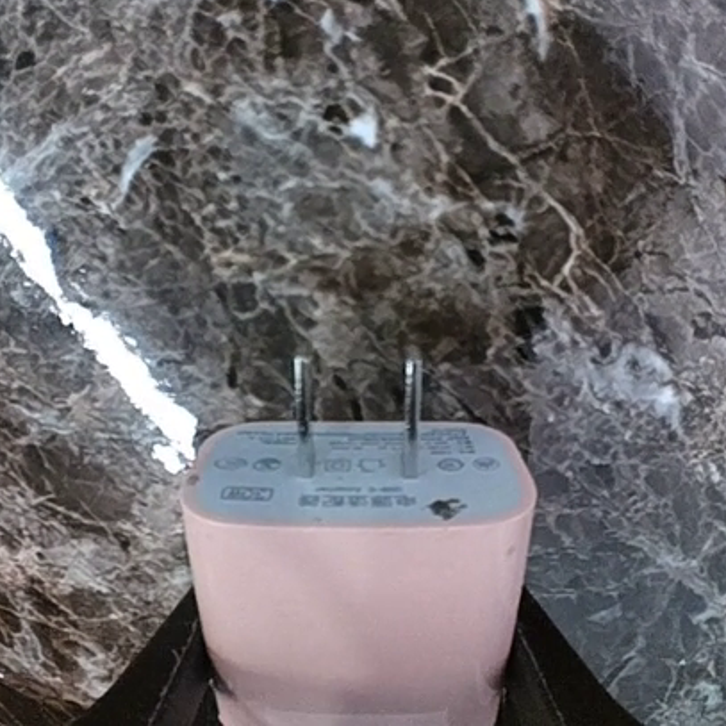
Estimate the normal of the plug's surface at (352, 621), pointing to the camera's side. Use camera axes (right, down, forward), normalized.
(-0.03, 0.29, -0.96)
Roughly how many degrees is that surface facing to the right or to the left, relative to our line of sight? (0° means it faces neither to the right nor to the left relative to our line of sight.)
Left by 3°
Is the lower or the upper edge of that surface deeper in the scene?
Lower
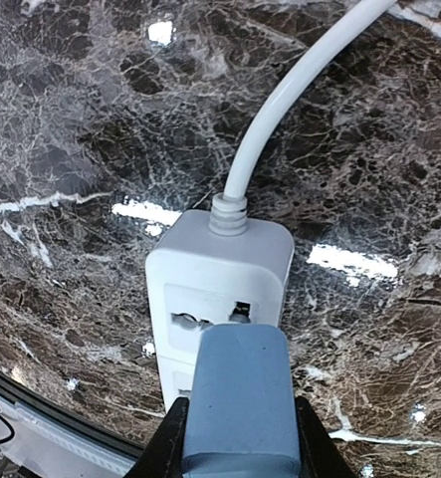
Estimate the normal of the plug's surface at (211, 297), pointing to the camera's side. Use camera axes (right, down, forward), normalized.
(-0.27, 0.48, -0.84)
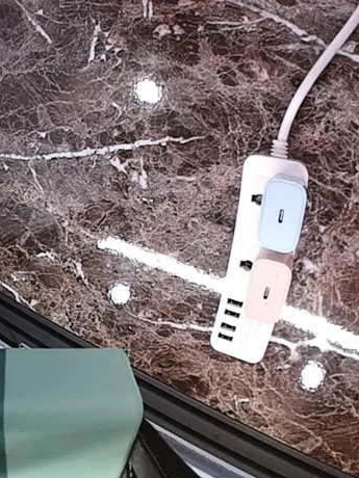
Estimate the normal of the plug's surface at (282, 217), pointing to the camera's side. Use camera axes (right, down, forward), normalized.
(-0.36, 0.21, -0.91)
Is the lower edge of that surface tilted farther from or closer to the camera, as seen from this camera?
Farther
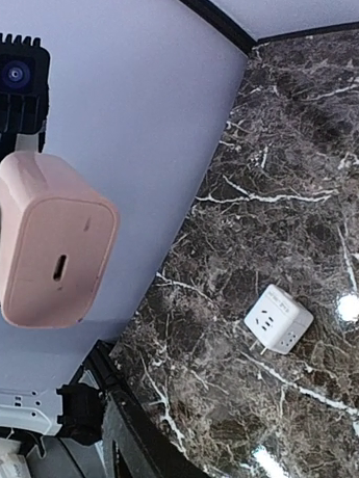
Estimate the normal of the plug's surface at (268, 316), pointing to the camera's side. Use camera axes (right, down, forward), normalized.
(-0.71, -0.34, -0.62)
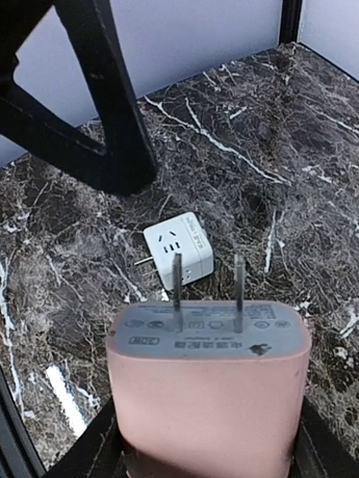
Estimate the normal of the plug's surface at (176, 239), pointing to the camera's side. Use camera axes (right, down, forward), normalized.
(-0.11, -0.49, -0.87)
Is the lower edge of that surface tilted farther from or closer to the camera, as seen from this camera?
Closer
